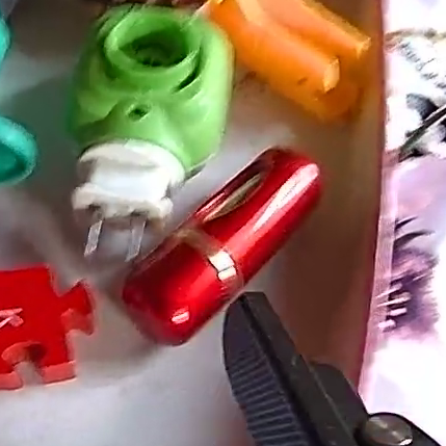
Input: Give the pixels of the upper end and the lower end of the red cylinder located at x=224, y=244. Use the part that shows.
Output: x=307, y=155 and x=138, y=329
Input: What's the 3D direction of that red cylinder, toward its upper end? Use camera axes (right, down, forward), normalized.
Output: [0.62, -0.62, 0.48]
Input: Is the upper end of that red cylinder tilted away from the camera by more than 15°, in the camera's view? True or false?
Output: True
